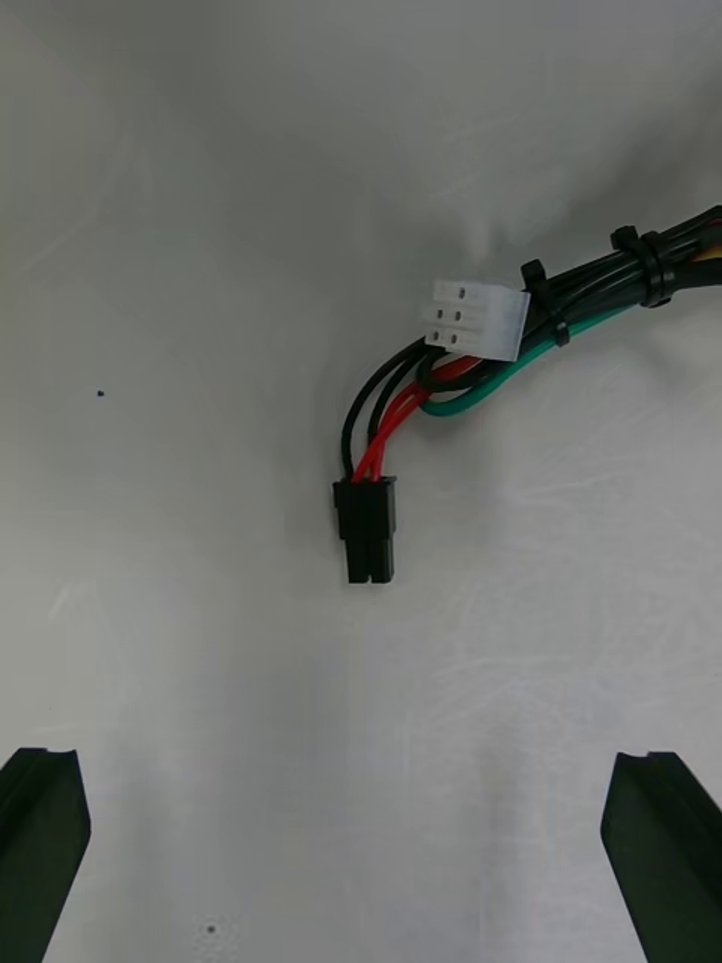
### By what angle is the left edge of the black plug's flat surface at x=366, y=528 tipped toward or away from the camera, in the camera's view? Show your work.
Normal (right, down, forward): [-0.11, 0.22, -0.97]
Result: away by 6 deg

